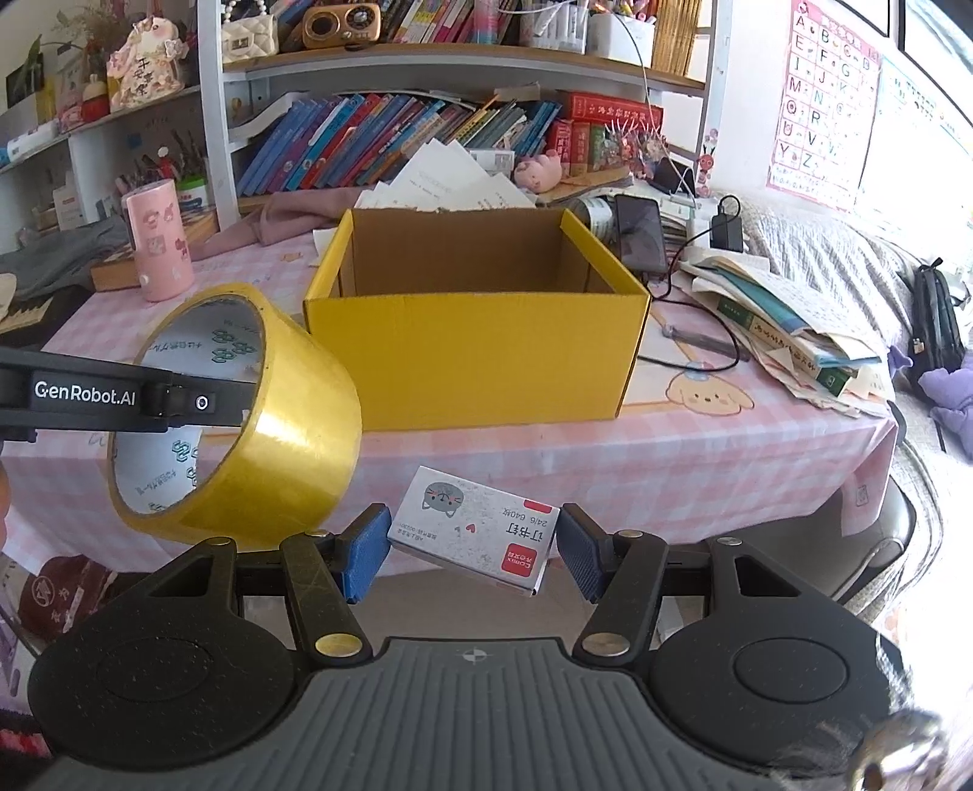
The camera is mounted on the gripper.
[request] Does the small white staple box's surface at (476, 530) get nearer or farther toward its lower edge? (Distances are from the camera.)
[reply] nearer
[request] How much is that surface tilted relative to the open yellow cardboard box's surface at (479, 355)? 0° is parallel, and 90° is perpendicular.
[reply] 77 degrees
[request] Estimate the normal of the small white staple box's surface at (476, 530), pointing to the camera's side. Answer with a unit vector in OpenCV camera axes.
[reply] x=0.06, y=-0.61, z=-0.79
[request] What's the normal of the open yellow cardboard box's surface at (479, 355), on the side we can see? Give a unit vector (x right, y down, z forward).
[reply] x=0.14, y=0.64, z=-0.76
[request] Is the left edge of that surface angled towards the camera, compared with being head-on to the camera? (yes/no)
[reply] yes
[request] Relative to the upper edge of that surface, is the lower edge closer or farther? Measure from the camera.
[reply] farther
